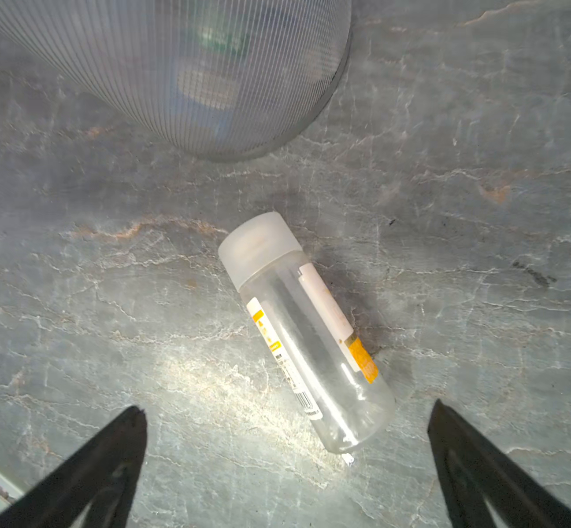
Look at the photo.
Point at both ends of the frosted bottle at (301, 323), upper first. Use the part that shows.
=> (244, 222) and (367, 440)
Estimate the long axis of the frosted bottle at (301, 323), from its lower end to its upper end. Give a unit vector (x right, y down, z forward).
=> (-0.52, -0.84, 0.16)
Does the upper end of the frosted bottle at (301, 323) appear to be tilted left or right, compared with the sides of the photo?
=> left
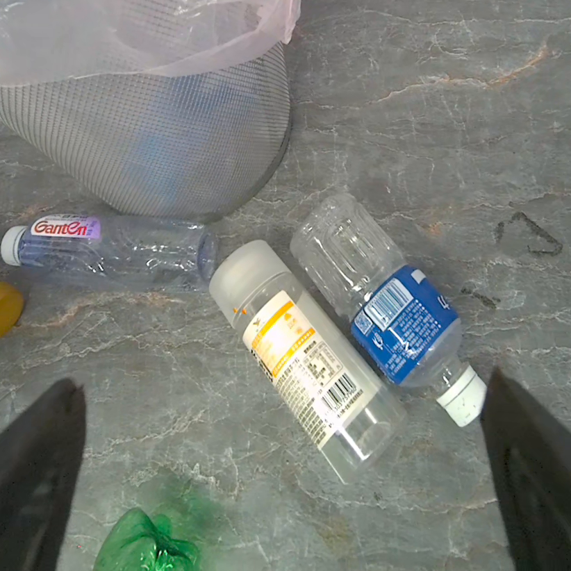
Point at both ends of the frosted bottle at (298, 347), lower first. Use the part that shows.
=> (376, 457) and (232, 253)
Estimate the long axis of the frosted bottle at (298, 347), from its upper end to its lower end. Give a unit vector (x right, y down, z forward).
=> (0.61, 0.74, -0.29)
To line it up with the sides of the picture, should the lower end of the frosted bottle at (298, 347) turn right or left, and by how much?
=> turn it 35 degrees left
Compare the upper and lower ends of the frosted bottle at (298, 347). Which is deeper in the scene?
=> upper
